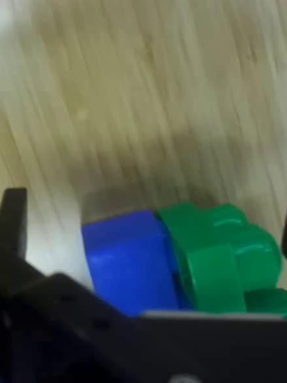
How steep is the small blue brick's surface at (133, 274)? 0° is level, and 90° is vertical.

5°

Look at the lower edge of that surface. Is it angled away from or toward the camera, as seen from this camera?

away from the camera

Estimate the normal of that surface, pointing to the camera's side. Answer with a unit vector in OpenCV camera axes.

[0.15, 0.24, -0.96]

